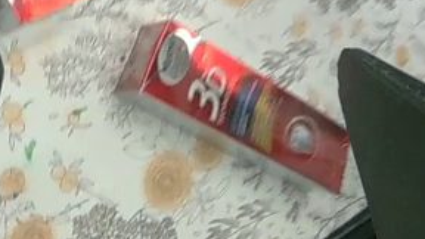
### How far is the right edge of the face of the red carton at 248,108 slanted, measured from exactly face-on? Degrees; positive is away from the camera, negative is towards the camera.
38

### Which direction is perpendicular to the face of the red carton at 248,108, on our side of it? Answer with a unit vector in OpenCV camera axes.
[0.56, 0.02, -0.83]

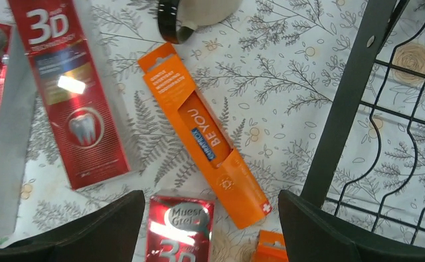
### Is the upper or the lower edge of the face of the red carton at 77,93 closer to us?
lower

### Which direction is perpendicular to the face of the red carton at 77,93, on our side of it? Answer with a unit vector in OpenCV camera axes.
[-0.05, -0.09, -0.99]

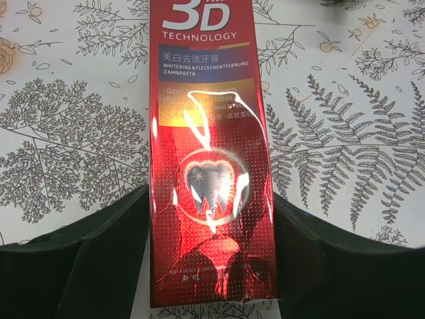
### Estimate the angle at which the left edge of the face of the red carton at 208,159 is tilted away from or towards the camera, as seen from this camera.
3° towards

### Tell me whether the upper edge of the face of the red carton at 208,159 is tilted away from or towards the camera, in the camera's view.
away

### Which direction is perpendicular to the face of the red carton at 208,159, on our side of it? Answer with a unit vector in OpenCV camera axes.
[0.06, -0.26, -0.96]

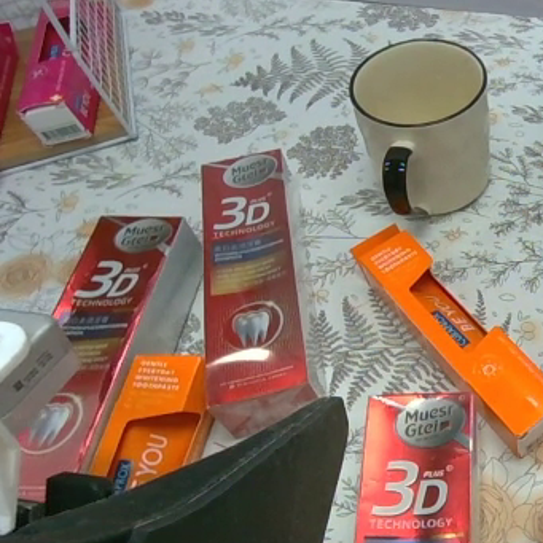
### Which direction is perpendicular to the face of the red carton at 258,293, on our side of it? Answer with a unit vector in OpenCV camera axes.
[-0.33, -0.61, -0.72]

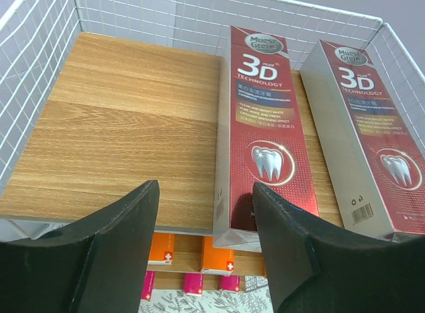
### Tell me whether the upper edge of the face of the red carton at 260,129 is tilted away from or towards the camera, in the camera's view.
away

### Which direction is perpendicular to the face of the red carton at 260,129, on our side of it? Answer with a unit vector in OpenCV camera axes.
[0.20, -0.54, -0.82]

